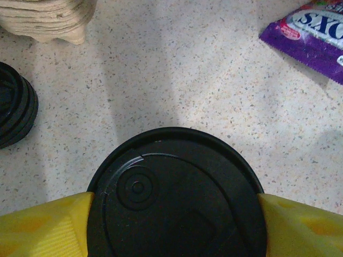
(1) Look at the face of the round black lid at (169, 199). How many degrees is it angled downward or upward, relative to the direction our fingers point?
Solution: 43 degrees up
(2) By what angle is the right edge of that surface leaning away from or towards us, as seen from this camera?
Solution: 4 degrees towards
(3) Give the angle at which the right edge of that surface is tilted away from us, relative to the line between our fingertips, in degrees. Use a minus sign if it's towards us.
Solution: -3
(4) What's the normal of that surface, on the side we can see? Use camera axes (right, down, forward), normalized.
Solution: x=-0.06, y=-0.28, z=-0.96
